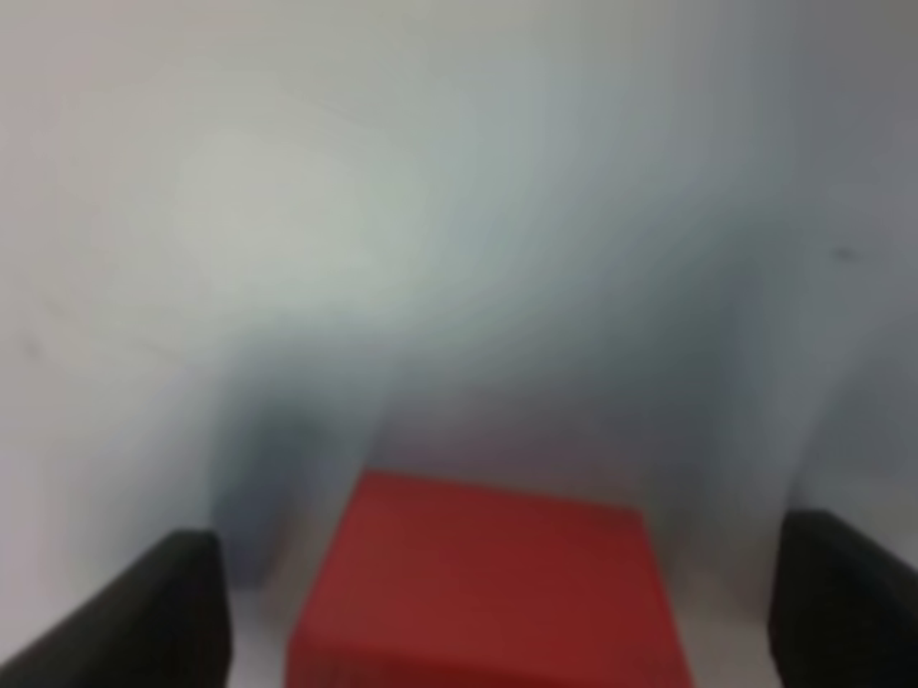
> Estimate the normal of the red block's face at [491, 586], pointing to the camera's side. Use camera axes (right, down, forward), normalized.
(0.12, -0.95, -0.28)
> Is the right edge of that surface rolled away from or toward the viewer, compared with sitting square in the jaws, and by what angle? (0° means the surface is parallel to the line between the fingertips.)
Away by 6 degrees
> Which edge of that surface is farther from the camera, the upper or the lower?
Upper
